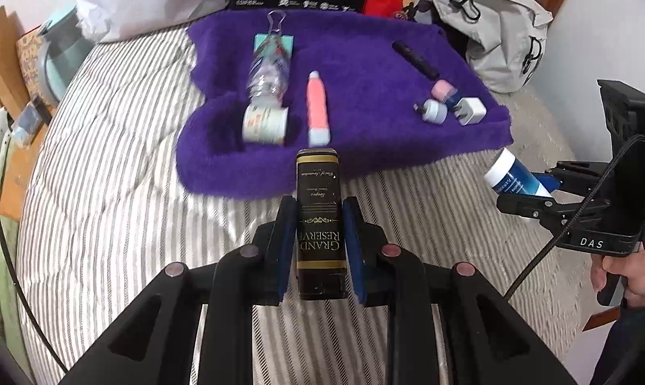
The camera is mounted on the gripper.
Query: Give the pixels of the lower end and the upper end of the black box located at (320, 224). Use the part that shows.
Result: (323, 300) and (316, 148)
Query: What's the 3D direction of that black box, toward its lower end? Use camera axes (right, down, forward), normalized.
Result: x=0.04, y=0.97, z=-0.24
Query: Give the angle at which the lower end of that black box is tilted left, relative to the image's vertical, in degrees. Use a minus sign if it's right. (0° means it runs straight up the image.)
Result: -2
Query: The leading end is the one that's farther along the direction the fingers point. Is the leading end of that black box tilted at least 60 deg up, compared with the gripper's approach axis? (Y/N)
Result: N
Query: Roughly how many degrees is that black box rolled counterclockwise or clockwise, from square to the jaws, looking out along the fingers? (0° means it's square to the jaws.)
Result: 3 deg counterclockwise
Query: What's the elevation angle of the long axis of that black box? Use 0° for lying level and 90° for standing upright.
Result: 9 deg
